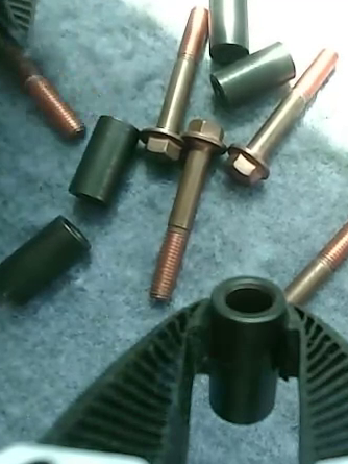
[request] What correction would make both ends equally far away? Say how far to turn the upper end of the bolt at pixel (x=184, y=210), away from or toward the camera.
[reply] Turn it toward the camera by 8°
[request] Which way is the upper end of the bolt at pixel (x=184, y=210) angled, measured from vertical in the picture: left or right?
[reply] Right
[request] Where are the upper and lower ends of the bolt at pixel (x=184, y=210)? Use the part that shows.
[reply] (x=210, y=121) and (x=158, y=300)
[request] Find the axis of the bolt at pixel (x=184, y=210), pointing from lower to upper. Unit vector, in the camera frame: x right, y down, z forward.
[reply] [0.27, -0.96, 0.09]
